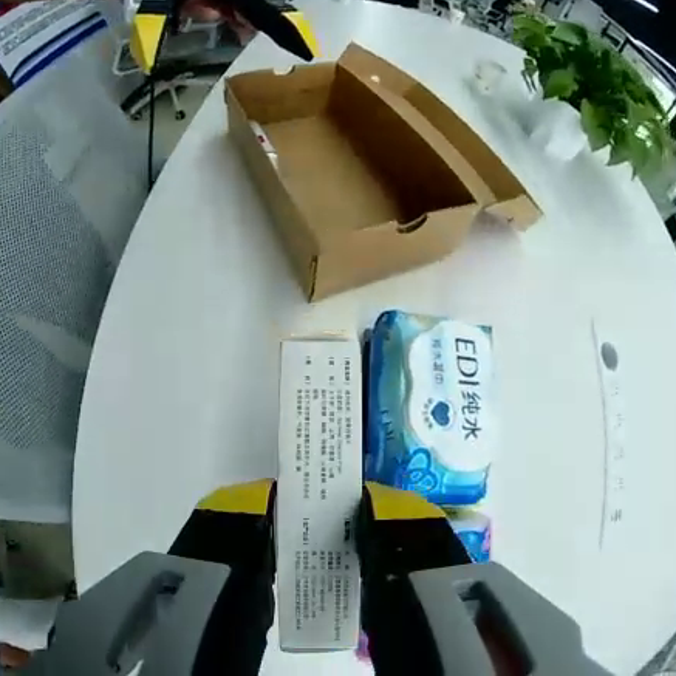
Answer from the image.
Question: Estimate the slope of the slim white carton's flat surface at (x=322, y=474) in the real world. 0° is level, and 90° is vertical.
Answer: 3 deg.

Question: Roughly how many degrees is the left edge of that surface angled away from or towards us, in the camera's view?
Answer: 3 deg towards us.

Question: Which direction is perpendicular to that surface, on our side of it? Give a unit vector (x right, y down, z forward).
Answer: x=0.10, y=-0.35, z=-0.93

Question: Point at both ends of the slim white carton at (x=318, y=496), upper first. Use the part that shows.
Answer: (x=320, y=334) and (x=315, y=653)

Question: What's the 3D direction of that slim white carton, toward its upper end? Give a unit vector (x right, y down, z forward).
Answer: x=0.00, y=-0.94, z=0.35

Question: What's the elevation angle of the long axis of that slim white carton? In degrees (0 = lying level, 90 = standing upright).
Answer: 0 deg.

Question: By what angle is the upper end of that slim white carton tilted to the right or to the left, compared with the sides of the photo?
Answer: 1 deg to the right.

